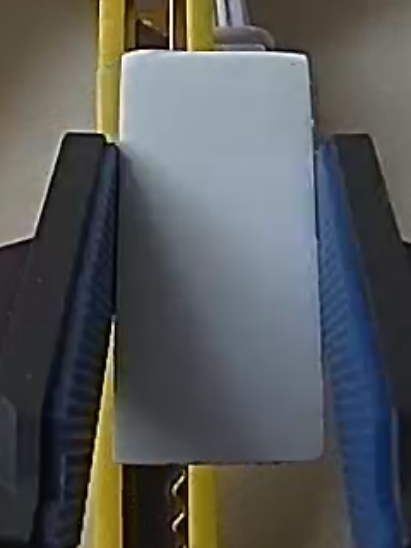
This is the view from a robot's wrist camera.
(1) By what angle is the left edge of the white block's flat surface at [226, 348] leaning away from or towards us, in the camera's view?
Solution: Towards by 4 degrees
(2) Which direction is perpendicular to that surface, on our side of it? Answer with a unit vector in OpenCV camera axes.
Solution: [0.06, -0.02, -1.00]
